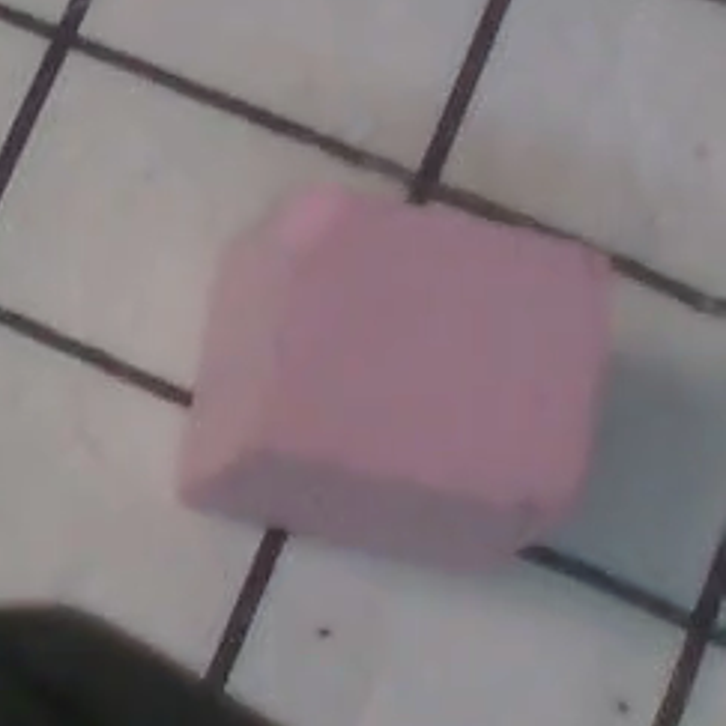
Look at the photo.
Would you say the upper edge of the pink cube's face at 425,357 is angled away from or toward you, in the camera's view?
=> Away
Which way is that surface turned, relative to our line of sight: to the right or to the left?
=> Right
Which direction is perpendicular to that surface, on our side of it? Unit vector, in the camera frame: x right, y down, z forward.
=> [0.28, -0.24, -0.93]
